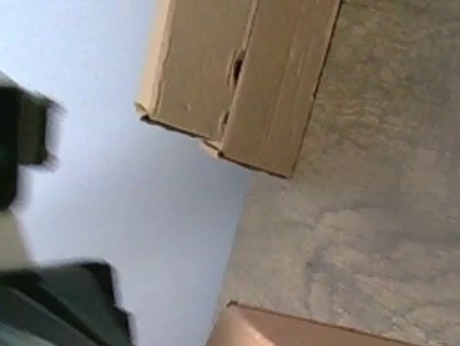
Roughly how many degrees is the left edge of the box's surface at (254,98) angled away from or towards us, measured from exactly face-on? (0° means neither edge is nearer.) 7° towards
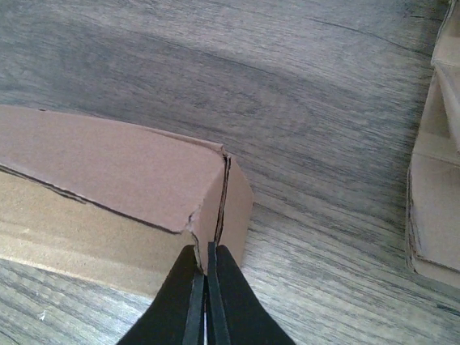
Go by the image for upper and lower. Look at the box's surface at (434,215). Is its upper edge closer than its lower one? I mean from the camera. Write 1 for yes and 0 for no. 0
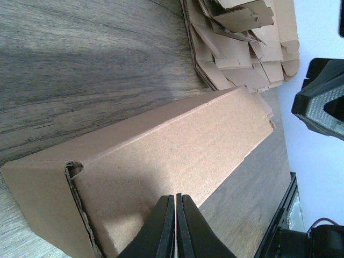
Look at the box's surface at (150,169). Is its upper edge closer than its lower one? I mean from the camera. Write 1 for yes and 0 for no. 0
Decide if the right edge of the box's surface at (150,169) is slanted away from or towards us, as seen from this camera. Away
